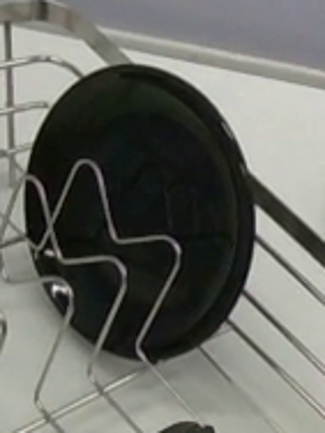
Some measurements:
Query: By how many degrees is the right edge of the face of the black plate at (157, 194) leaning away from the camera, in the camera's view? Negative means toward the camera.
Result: -42
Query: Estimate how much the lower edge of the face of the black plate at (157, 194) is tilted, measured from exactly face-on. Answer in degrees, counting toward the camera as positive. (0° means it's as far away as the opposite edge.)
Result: -1
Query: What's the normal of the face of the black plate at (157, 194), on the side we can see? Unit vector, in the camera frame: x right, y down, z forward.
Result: (-0.66, 0.03, -0.75)
